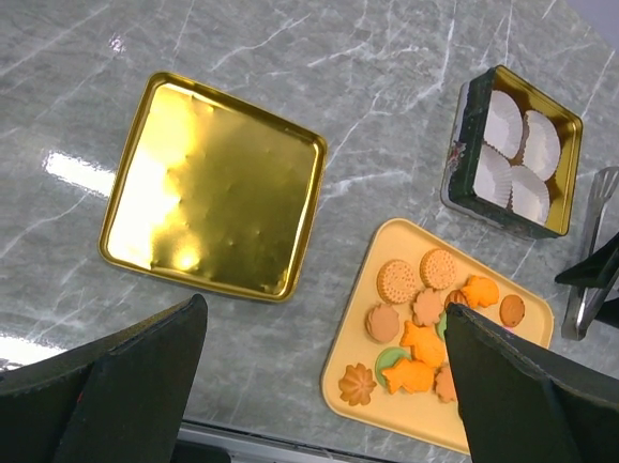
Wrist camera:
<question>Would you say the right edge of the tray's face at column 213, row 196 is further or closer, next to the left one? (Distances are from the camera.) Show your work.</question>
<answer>Normal (right, down, forward): x=0.37, y=-0.10, z=-0.92
Result: Further</answer>
